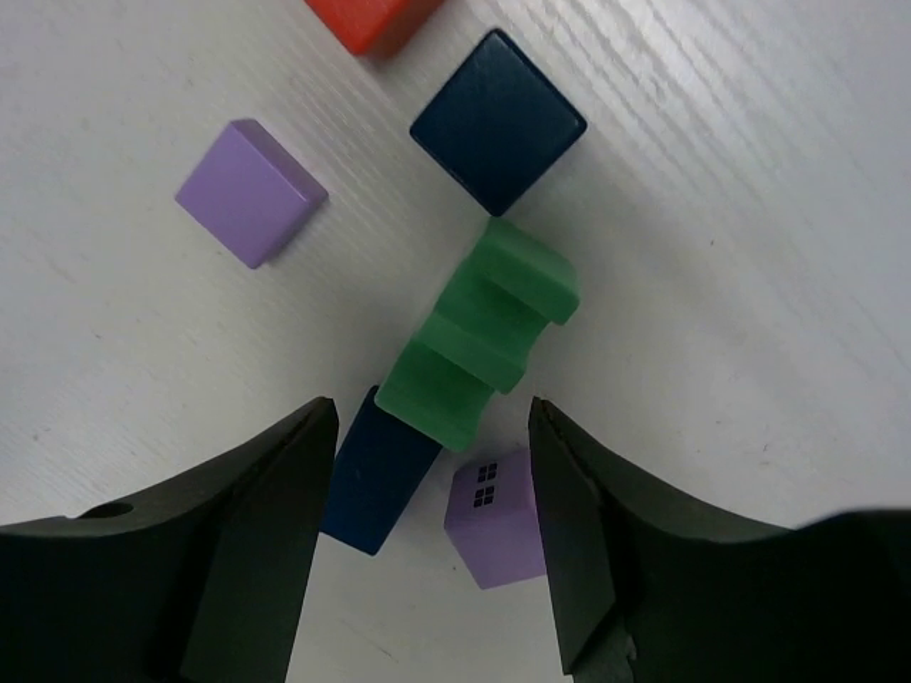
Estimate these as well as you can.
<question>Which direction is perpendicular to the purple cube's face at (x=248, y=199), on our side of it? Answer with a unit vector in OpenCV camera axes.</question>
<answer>x=-0.15, y=0.41, z=-0.90</answer>
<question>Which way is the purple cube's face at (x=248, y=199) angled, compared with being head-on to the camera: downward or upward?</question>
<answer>Down</answer>
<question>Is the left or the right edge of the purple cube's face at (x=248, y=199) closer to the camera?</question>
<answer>Right</answer>
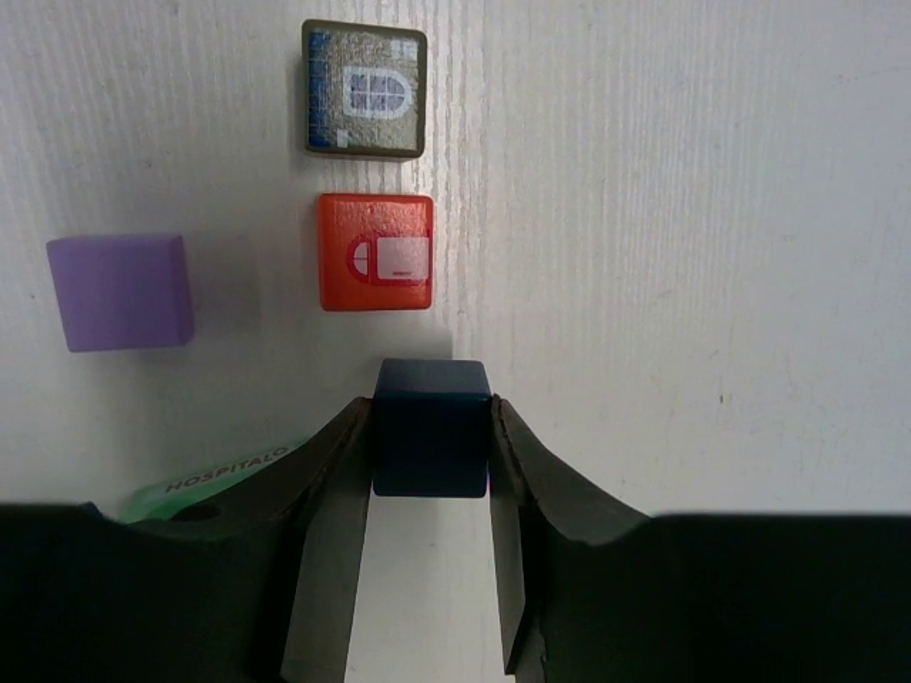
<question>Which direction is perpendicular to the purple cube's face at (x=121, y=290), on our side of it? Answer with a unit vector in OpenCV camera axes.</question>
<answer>x=0.22, y=0.25, z=-0.94</answer>
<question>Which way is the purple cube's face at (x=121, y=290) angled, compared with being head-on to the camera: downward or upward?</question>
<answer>Down</answer>
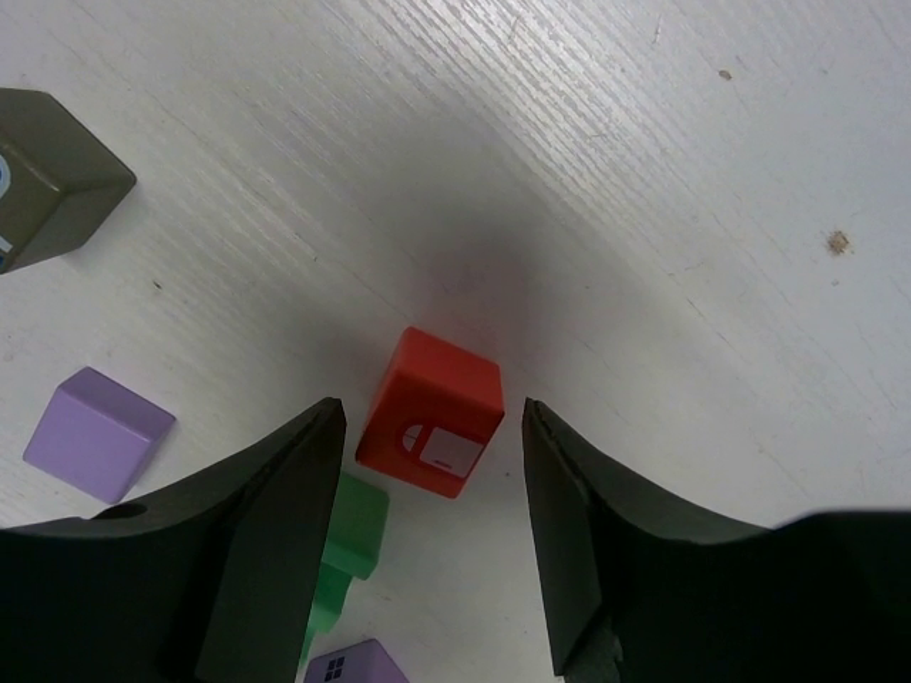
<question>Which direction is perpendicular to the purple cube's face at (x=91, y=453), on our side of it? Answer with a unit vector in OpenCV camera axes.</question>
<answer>x=0.01, y=0.35, z=-0.94</answer>
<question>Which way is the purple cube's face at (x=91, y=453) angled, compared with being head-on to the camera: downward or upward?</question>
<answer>Down</answer>
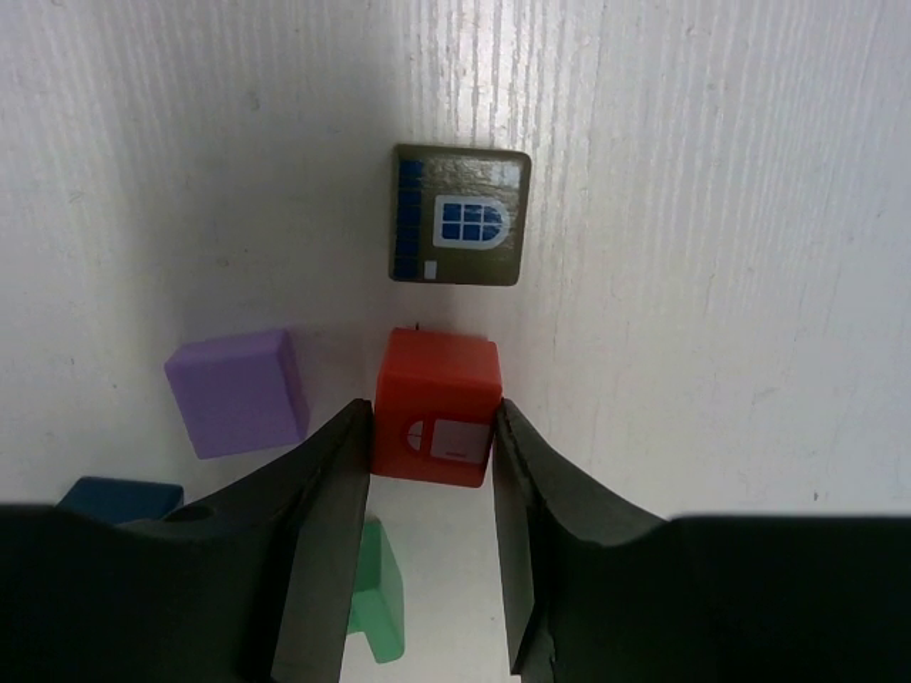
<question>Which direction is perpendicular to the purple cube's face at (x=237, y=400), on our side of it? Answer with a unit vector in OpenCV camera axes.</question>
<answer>x=0.15, y=0.36, z=-0.92</answer>
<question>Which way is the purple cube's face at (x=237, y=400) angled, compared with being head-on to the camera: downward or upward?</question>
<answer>Down</answer>
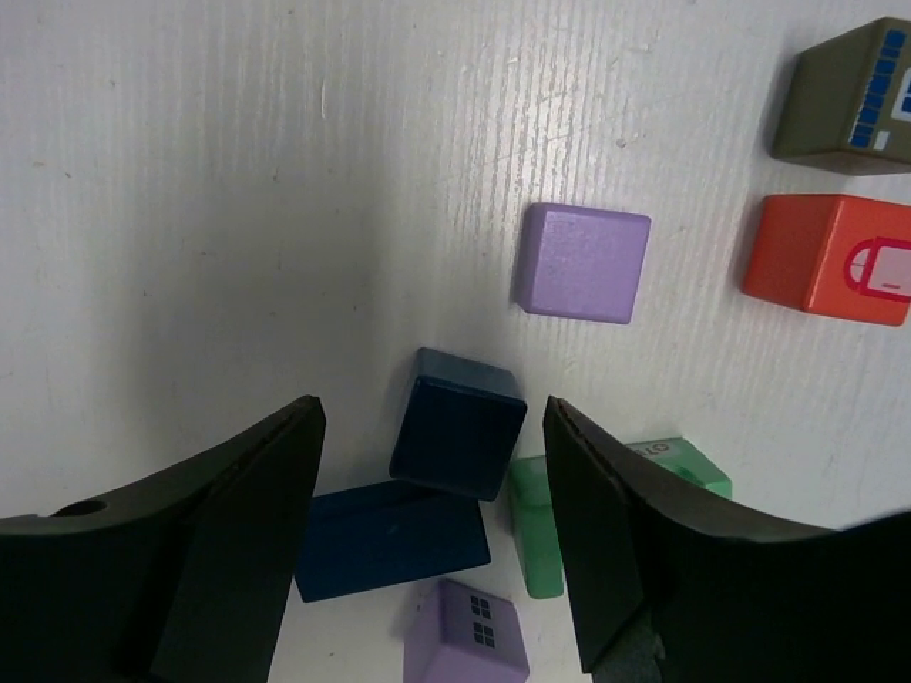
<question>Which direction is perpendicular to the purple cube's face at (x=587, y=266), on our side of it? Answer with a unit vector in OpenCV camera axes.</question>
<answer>x=0.04, y=0.23, z=-0.97</answer>
